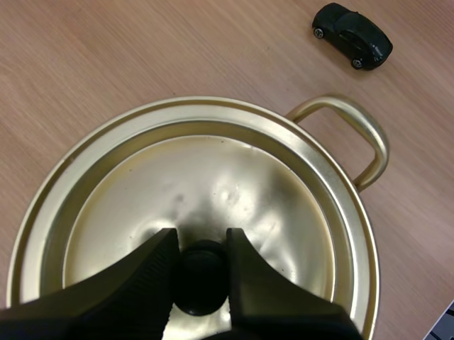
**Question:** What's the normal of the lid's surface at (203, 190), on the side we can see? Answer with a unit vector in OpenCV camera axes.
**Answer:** (0.01, -0.08, -1.00)

